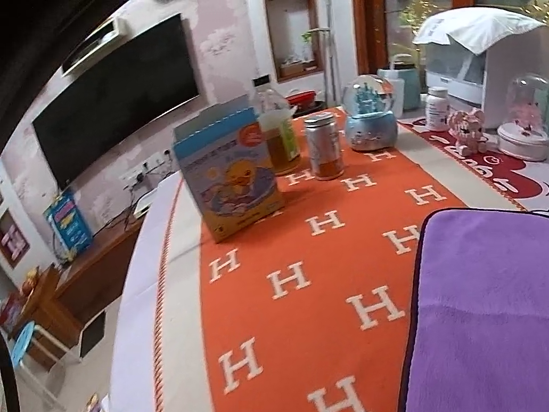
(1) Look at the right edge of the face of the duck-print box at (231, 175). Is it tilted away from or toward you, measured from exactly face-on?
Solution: Away.
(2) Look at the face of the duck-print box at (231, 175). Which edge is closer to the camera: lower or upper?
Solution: Upper.
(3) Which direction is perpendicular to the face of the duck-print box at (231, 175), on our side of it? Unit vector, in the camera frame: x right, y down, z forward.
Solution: [0.32, 0.35, -0.88]
